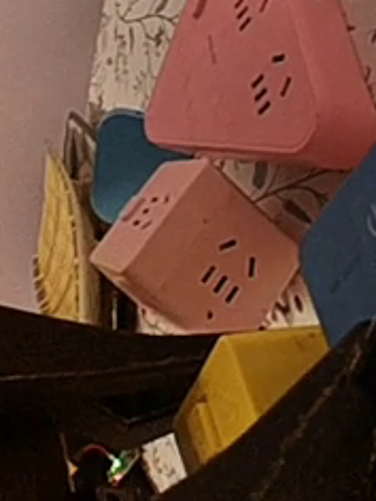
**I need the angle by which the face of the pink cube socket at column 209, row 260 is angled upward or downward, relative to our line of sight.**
Downward by 5 degrees.

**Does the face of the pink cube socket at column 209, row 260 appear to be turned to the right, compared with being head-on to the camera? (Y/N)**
Y

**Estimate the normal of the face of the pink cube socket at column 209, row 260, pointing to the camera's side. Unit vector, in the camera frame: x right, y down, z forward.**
(0.31, 0.07, -0.95)

